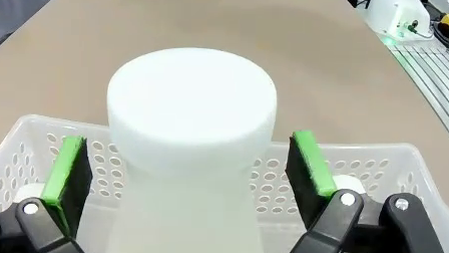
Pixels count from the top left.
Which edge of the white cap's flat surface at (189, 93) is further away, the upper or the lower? Upper
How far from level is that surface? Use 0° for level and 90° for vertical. 1°
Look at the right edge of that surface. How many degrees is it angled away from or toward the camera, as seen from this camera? Away by 2°
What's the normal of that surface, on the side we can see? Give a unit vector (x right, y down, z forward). x=0.08, y=-0.76, z=-0.64
